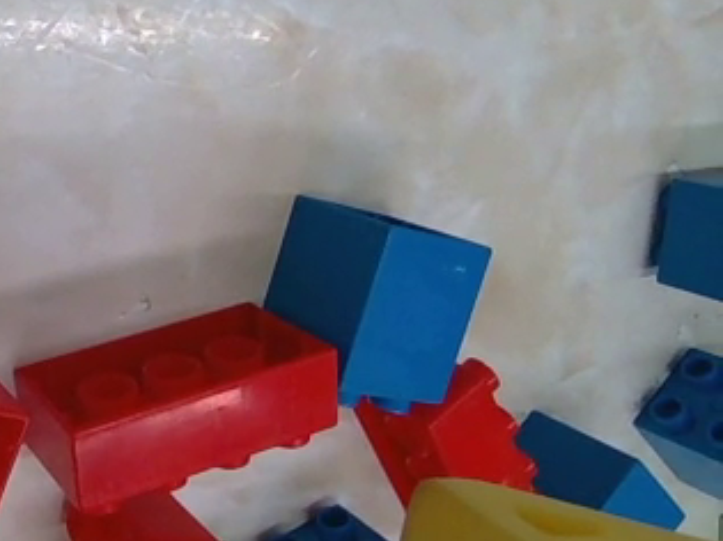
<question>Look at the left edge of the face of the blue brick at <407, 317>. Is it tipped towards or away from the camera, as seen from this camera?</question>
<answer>towards</answer>
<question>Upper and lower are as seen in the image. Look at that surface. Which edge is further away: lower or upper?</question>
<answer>the lower edge</answer>
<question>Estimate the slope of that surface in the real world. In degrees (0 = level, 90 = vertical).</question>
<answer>3°</answer>
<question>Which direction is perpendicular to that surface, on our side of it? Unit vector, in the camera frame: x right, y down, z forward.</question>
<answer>[0.62, 0.27, -0.73]</answer>
